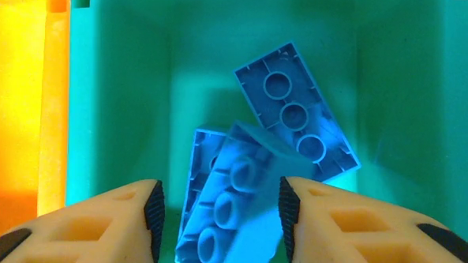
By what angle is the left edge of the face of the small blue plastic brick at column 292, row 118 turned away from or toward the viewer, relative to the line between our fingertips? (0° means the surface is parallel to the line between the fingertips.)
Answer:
away by 9 deg
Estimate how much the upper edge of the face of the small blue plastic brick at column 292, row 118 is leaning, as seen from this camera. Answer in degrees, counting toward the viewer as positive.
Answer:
4
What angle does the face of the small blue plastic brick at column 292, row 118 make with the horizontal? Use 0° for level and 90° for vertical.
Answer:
1 deg
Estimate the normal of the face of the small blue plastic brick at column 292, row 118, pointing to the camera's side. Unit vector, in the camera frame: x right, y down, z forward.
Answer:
x=-0.11, y=0.12, z=-0.99
